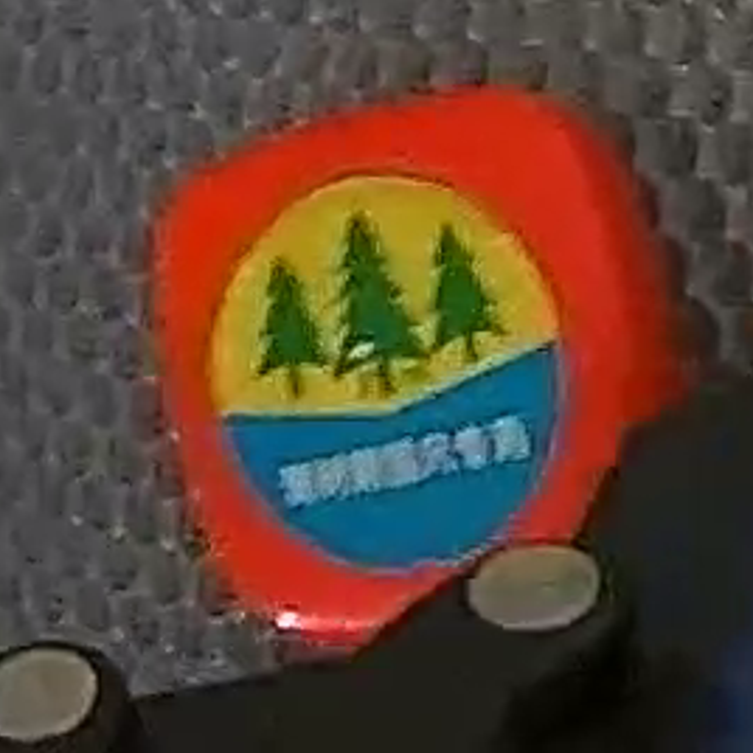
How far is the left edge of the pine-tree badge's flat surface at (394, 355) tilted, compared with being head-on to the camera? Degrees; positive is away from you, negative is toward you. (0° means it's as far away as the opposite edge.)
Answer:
26
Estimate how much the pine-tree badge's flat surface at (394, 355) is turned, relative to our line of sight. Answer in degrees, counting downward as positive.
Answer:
-7
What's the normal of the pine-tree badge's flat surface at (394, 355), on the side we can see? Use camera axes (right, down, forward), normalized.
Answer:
[-0.44, -0.09, -0.89]
